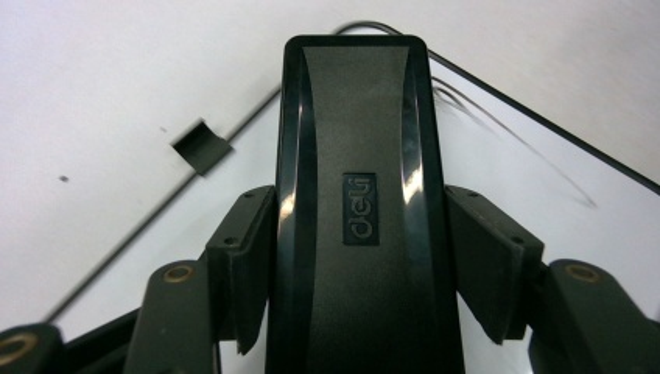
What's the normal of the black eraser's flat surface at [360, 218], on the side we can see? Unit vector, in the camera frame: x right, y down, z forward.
(0.00, -0.38, -0.93)
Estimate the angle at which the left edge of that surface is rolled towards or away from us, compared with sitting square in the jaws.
0°
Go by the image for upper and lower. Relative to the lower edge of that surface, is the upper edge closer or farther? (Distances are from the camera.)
farther
